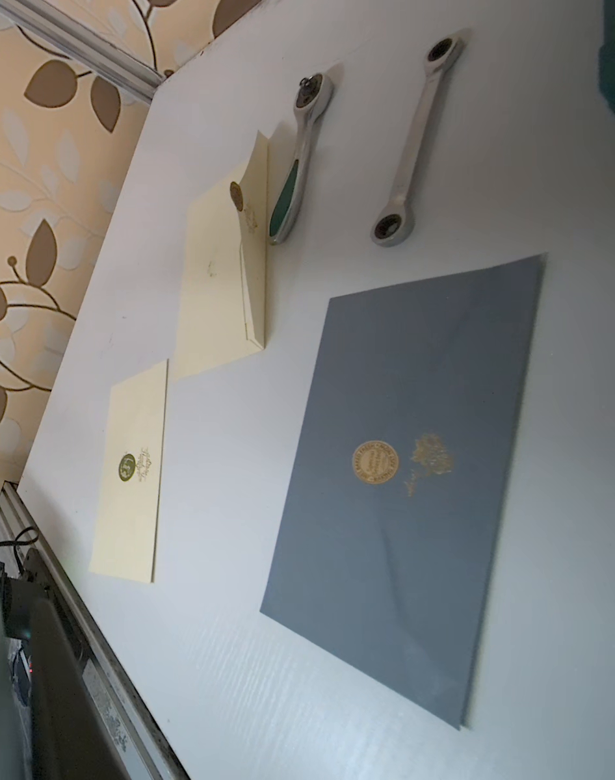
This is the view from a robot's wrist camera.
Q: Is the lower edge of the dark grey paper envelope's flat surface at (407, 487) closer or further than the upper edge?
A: closer
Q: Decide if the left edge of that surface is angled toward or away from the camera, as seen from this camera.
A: away
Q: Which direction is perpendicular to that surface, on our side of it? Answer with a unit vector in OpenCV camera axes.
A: x=-0.61, y=-0.29, z=-0.74
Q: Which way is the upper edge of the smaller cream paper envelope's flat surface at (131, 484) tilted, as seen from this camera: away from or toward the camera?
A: away
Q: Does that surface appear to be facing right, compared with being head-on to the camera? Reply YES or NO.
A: NO
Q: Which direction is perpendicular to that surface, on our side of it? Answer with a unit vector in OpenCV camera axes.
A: x=-0.61, y=-0.29, z=-0.74
